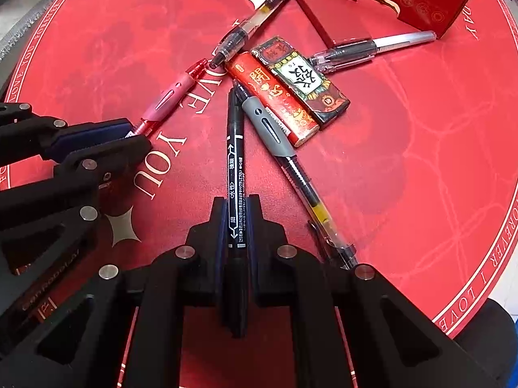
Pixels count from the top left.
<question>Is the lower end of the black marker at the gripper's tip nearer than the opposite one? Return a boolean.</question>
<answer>True</answer>
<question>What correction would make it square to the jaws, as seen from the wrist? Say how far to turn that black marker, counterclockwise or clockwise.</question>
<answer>Turn it clockwise by 1°.</answer>
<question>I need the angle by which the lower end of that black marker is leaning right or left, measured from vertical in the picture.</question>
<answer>Right by 1°.</answer>
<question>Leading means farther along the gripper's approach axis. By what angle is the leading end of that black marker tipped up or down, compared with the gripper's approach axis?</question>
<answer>Up by 50°.</answer>
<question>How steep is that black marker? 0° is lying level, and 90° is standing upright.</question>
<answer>5°.</answer>
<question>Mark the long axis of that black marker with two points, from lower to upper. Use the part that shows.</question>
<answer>237,337 and 234,88</answer>
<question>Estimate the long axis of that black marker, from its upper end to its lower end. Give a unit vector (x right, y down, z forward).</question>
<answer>x=0.04, y=0.97, z=-0.22</answer>
